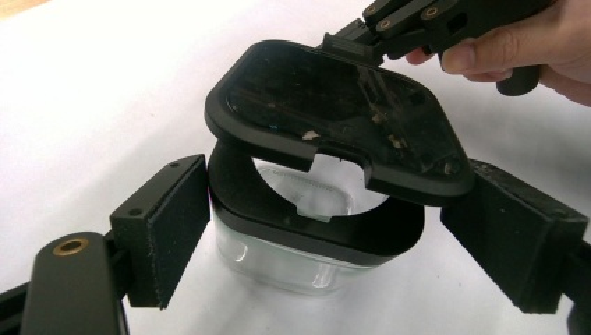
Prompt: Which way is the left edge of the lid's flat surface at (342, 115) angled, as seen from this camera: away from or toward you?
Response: toward me

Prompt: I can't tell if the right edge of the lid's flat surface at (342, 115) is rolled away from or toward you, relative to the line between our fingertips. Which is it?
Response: away from me

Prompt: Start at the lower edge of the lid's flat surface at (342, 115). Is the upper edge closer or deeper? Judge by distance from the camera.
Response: deeper

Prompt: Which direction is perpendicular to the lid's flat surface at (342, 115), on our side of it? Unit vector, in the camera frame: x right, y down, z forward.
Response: [0.15, -0.63, -0.76]

